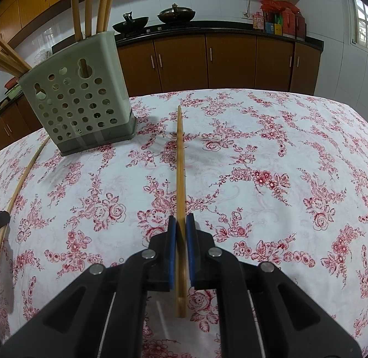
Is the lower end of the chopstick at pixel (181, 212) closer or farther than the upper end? closer
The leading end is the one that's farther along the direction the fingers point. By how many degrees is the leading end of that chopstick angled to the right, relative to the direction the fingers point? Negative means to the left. -1
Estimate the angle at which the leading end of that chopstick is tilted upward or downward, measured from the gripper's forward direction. 34 degrees up
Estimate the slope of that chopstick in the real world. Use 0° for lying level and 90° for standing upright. 2 degrees
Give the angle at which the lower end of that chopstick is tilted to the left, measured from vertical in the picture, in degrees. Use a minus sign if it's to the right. -1
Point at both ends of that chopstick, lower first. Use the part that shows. (182, 317) and (179, 105)
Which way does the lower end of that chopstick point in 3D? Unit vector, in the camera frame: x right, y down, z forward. [0.02, 0.75, -0.67]
